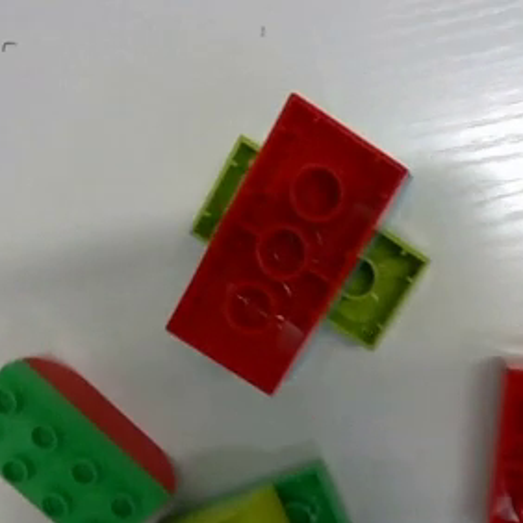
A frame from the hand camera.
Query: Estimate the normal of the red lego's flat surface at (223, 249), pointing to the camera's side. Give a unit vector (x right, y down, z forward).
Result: x=-0.25, y=0.04, z=-0.97
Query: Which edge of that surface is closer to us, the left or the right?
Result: Right
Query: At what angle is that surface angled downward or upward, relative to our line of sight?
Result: 2° down
